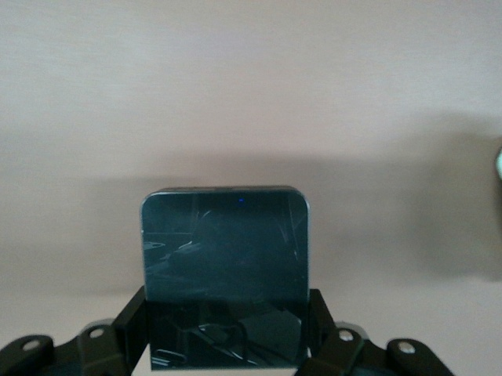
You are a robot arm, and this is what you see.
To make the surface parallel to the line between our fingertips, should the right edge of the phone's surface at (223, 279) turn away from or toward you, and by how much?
0 deg
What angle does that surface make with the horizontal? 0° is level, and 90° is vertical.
12 deg
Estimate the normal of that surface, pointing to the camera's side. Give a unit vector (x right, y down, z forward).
(0.01, 0.06, -1.00)
